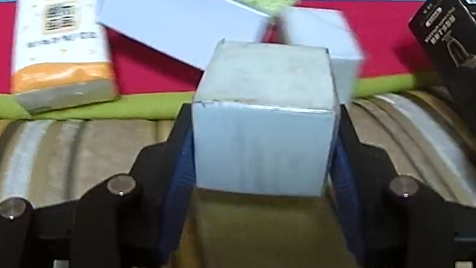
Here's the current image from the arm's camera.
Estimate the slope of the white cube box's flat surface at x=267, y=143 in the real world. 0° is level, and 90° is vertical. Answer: 56 degrees
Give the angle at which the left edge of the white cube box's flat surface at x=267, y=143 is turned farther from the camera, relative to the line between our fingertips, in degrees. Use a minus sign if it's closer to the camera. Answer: 4
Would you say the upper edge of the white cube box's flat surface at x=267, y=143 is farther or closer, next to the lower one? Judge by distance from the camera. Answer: closer
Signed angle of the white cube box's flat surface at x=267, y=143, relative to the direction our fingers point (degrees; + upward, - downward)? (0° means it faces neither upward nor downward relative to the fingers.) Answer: 0
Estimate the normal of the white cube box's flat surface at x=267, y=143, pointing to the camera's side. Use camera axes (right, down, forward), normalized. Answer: x=-0.11, y=0.55, z=-0.83
